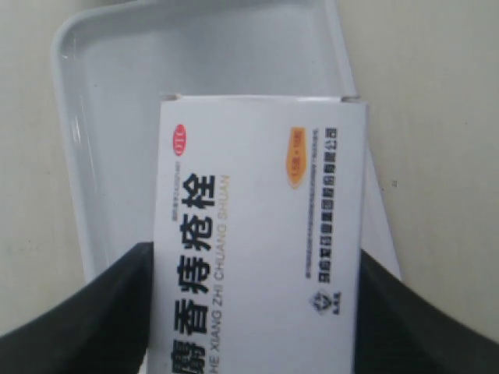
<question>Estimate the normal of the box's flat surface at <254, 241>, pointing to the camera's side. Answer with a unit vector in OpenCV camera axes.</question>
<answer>x=-0.20, y=-0.02, z=-0.98</answer>
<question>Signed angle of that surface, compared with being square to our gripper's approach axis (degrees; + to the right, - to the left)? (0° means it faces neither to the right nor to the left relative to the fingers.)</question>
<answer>-13</answer>
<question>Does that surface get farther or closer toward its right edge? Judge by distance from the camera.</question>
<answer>Closer</answer>
